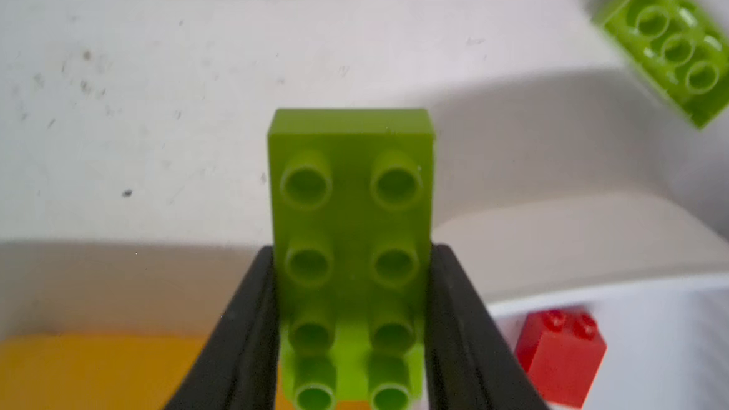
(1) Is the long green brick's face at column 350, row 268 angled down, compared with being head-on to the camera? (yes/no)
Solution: Yes
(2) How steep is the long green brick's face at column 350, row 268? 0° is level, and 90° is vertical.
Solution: 3 deg
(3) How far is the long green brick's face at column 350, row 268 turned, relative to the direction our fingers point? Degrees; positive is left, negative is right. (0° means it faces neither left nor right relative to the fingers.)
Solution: 1
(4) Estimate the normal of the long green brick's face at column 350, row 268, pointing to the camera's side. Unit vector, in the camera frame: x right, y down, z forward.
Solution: (0.02, 0.55, -0.84)
